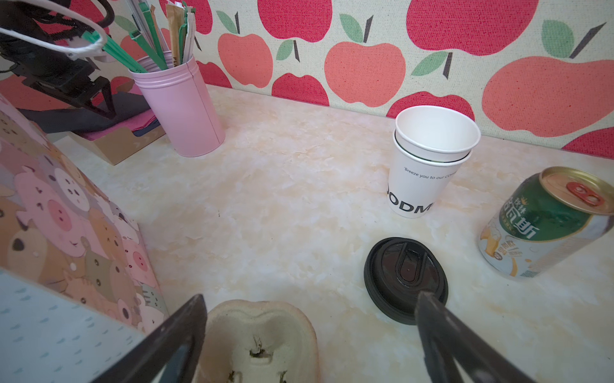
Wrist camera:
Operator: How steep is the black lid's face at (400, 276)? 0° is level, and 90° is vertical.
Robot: 1 deg
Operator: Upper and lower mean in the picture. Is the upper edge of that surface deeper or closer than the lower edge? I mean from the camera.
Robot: Deeper
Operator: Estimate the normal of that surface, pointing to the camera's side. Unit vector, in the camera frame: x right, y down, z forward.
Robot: (-0.06, -0.66, -0.75)
